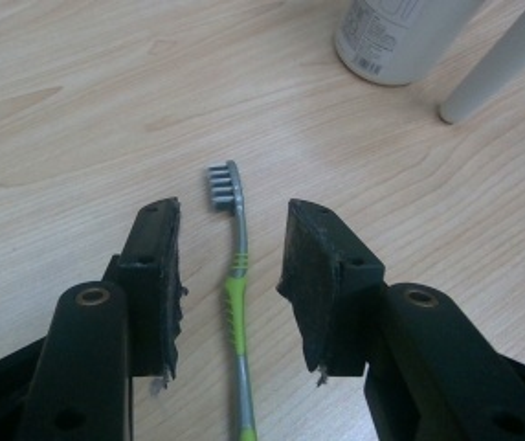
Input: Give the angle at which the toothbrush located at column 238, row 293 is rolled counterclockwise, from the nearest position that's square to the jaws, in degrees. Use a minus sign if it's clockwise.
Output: 0
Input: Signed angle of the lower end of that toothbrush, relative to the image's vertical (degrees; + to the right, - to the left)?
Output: 3
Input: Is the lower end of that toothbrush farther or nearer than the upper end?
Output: Nearer.
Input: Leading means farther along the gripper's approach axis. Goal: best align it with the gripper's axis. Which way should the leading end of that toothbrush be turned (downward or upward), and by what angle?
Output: Turn it 47° down.
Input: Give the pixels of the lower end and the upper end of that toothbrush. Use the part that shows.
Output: column 244, row 440 and column 231, row 162
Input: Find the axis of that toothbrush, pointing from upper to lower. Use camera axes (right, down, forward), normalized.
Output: [0.07, 0.90, -0.42]
